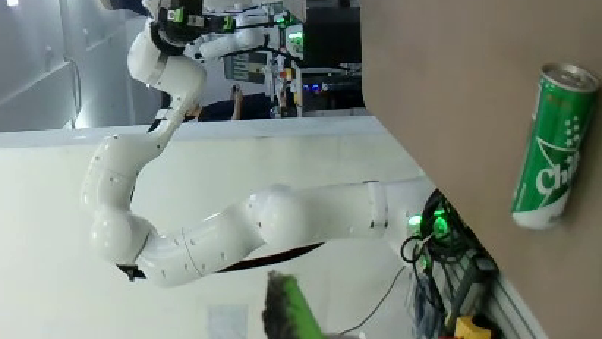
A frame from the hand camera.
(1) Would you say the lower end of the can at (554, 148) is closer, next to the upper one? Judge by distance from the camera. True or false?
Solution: False.
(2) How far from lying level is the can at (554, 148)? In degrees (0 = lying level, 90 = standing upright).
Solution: 4 deg.
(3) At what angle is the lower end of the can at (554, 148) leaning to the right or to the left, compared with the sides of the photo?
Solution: 15 deg to the left.
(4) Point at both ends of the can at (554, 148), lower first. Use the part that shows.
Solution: (529, 229) and (573, 65)
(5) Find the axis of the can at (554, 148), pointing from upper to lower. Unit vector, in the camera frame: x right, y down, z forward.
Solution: (-0.08, 0.87, 0.48)
